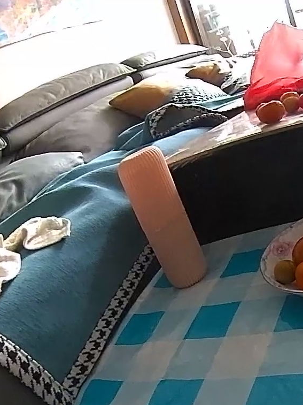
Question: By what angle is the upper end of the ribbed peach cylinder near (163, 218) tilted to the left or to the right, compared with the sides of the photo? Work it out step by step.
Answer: Ends: upper (137, 151); lower (191, 284)
Result: 22 degrees to the left

